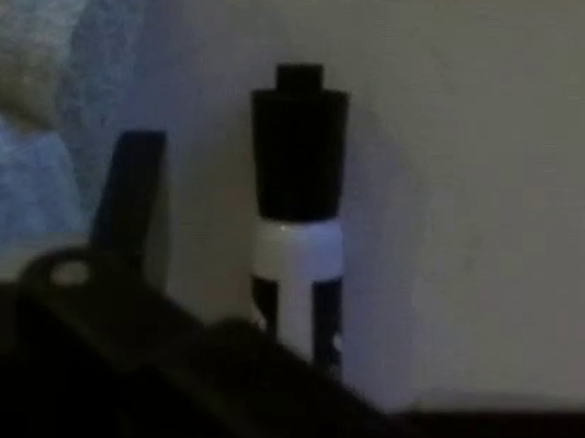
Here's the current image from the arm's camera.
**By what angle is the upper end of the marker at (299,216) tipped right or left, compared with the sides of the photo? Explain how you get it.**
Ends: upper (297,64); lower (302,376)
Result: left by 1 degree

